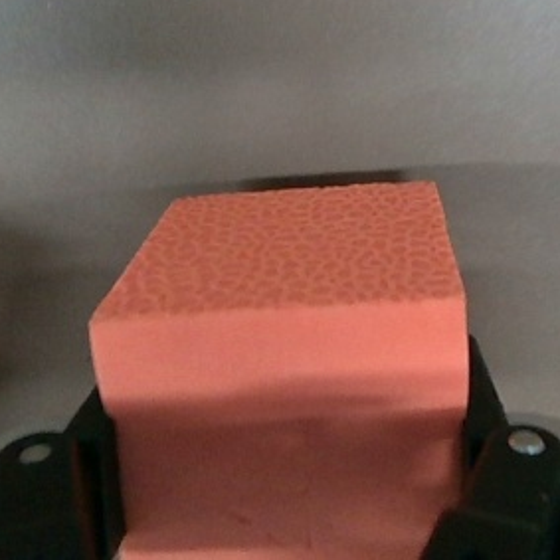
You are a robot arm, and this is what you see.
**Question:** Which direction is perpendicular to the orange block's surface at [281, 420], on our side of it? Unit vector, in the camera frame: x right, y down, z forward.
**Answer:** [-0.12, 0.36, -0.92]

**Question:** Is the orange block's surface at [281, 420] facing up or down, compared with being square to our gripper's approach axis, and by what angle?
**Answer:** 1 degree down

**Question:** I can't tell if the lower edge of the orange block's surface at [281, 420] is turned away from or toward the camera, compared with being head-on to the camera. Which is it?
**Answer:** Away

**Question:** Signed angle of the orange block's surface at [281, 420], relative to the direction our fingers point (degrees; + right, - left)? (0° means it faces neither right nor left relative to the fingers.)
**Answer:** -2

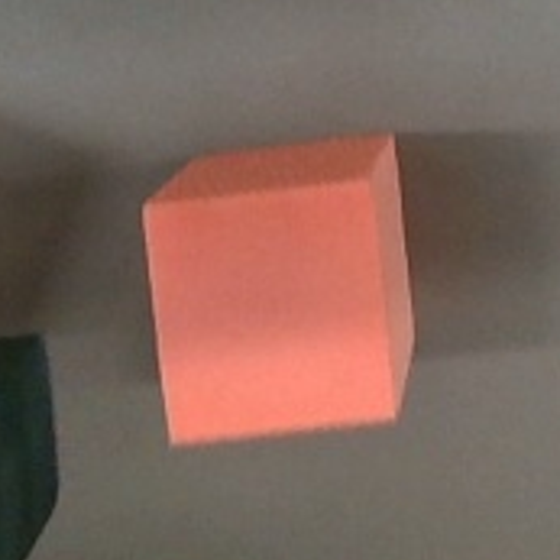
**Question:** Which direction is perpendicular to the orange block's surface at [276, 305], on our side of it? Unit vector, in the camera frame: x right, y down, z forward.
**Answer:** [-0.19, 0.28, -0.94]

